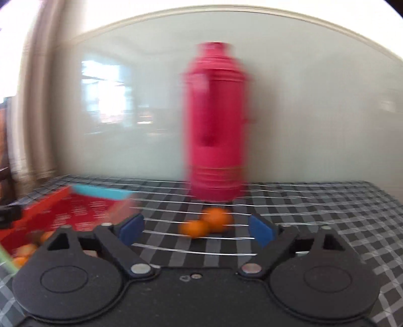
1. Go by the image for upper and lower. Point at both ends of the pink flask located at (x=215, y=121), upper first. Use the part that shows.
(x=214, y=42) and (x=214, y=202)
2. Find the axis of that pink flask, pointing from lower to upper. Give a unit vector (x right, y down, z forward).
(-0.01, -0.96, -0.29)
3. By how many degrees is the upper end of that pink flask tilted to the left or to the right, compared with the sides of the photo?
0°
